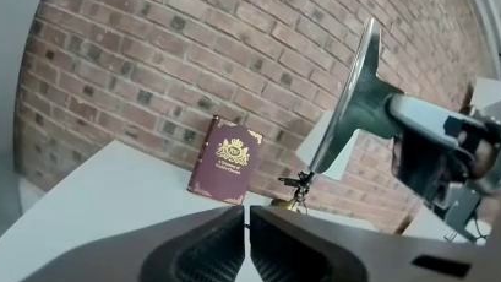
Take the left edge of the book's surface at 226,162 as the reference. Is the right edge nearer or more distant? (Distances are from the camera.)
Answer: more distant
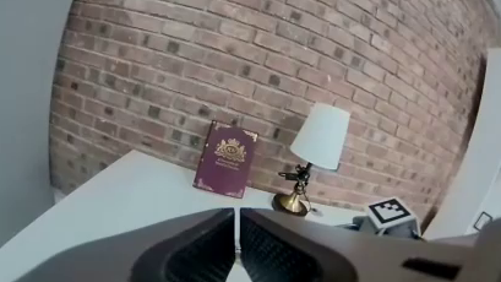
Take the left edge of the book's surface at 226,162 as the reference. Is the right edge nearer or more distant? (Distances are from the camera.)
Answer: more distant
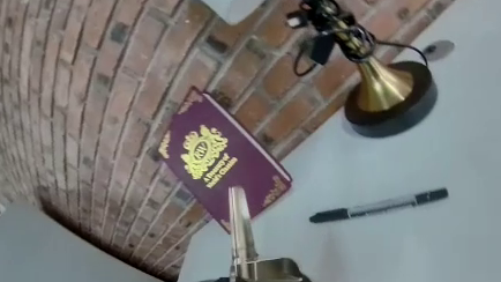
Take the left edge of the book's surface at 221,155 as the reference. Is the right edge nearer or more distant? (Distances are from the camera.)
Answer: nearer
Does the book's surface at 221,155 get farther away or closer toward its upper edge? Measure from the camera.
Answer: closer
